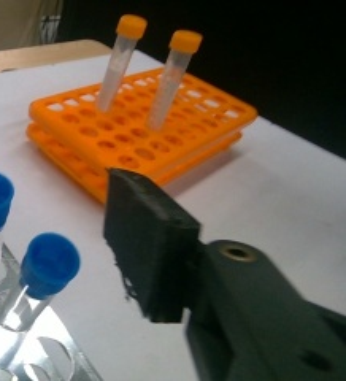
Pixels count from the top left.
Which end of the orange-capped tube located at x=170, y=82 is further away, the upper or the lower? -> The lower end.
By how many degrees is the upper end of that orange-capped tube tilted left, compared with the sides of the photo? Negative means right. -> -21
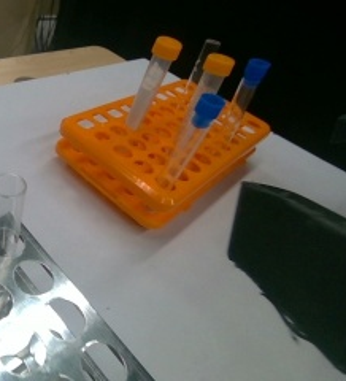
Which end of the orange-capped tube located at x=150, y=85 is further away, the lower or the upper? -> The lower end.
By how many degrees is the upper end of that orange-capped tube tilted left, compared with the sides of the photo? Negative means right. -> -25
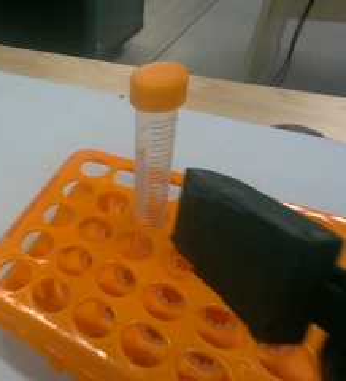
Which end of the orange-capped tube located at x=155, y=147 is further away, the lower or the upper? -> The lower end.
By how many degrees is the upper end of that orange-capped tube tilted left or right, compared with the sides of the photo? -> Right by 4°.
